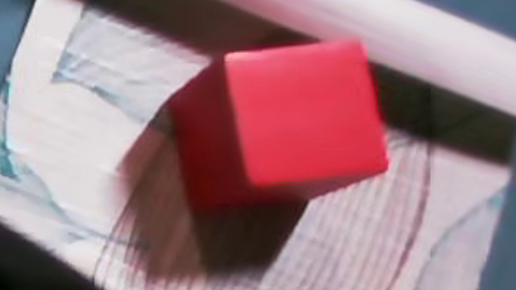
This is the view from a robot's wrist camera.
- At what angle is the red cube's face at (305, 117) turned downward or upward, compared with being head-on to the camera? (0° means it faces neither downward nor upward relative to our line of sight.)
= 11 degrees up
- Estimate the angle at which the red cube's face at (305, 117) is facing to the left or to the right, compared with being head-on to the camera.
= 27 degrees right
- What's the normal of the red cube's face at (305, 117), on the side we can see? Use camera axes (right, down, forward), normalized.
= [0.41, -0.15, -0.90]
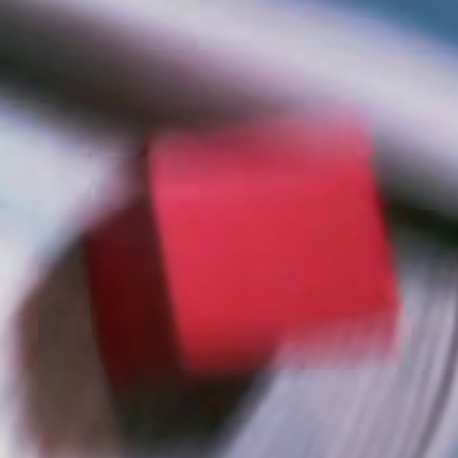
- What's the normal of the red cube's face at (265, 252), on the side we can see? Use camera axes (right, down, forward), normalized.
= [0.42, -0.11, -0.90]
